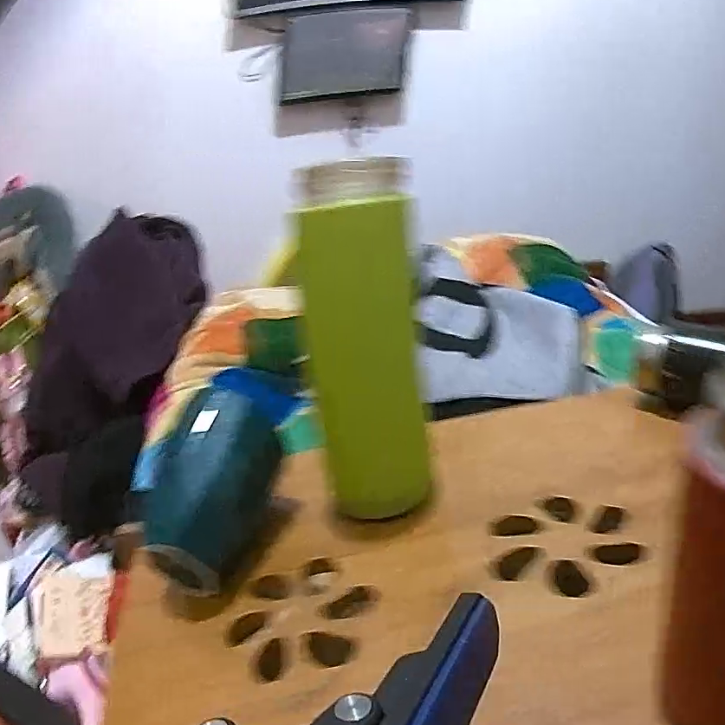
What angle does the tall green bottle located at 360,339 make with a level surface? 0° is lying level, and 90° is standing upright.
88°
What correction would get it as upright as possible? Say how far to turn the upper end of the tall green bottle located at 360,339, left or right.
turn it right by 2°
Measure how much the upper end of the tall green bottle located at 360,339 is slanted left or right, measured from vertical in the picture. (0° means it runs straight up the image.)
left by 7°
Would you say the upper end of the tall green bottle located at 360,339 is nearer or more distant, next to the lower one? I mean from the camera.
nearer
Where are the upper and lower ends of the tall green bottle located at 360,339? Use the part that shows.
348,160 and 395,515
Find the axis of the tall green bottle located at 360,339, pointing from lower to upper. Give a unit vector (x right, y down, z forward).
x=-0.17, y=-0.93, z=-0.31
